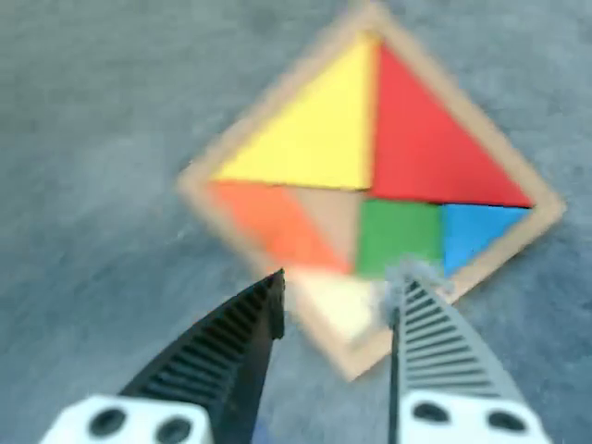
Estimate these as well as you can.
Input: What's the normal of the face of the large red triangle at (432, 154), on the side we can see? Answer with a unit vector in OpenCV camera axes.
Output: [-0.10, 0.05, -0.99]
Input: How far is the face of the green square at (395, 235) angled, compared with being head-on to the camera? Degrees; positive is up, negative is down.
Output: -6
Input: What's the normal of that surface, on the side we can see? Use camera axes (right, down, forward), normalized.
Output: [-0.11, 0.06, -0.99]
